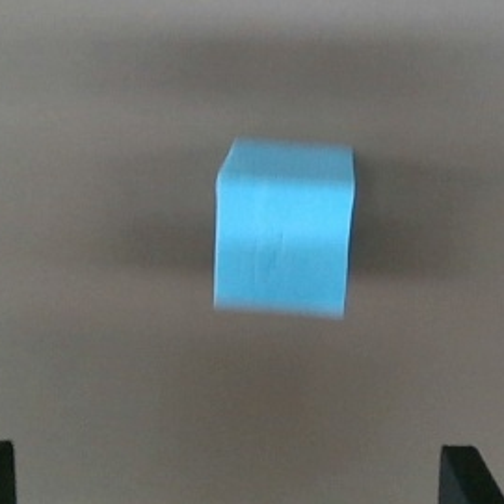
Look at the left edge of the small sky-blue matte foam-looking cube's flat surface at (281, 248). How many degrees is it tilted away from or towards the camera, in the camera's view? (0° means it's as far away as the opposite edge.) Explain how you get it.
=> Normal (right, down, forward): [-0.10, 0.42, -0.90]
Result: 4° away.
